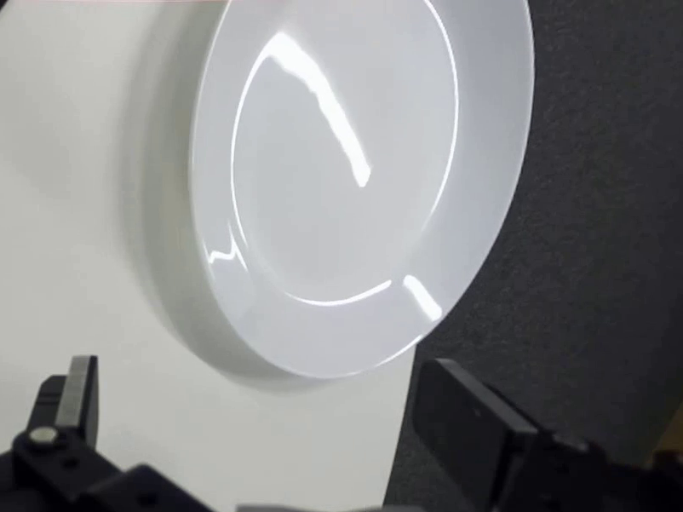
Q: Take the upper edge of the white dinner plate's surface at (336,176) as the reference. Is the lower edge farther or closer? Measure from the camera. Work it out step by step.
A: Normal (right, down, forward): x=0.74, y=0.21, z=-0.64
Result: Farther.
